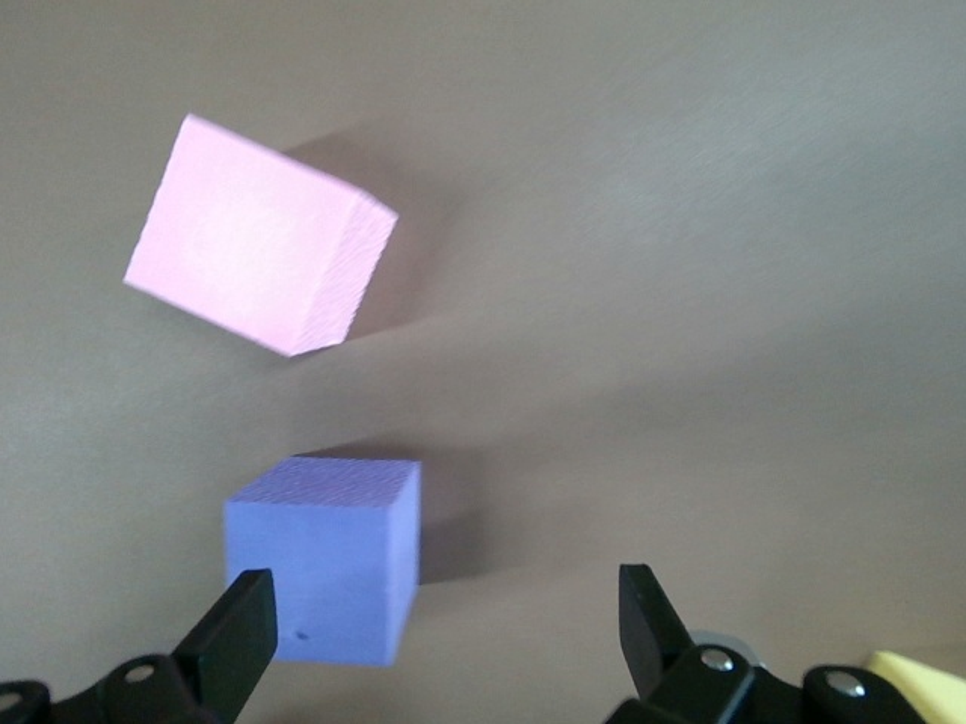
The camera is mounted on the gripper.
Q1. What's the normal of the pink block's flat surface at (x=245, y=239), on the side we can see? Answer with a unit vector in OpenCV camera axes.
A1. x=-0.05, y=0.14, z=-0.99

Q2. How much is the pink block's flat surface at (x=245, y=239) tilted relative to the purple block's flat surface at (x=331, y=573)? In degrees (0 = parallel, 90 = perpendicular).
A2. 2°

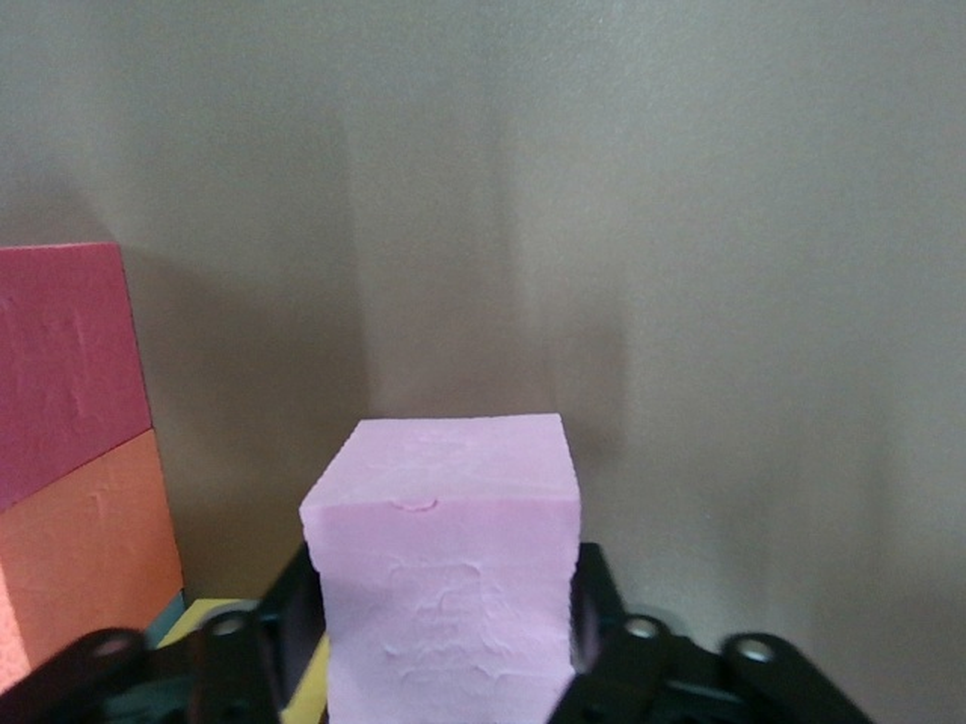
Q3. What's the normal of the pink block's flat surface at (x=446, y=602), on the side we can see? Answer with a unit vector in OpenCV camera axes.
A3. x=-0.02, y=0.24, z=-0.97

